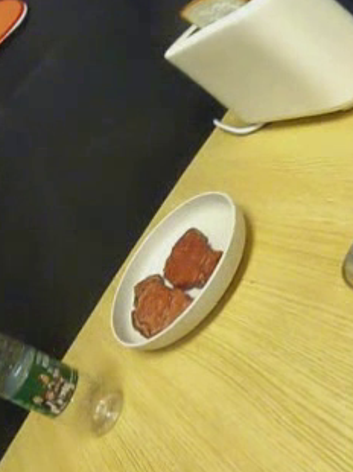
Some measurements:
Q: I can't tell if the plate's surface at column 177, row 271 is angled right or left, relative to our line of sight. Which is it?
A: left
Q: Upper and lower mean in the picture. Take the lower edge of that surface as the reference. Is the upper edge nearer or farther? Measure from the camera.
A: farther
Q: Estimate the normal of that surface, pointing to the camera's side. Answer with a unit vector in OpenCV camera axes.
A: (-0.76, -0.51, -0.40)
